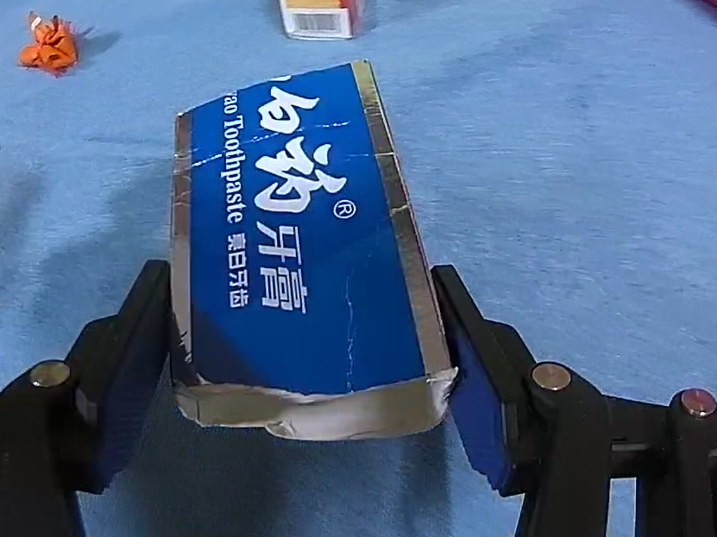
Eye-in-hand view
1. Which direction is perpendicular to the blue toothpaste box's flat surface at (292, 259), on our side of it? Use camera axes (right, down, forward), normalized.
[-0.05, -0.47, -0.88]
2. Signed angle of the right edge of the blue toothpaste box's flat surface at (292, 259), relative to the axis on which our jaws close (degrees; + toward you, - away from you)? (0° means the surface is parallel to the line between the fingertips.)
9
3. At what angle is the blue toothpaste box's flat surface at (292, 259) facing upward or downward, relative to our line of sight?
30° up
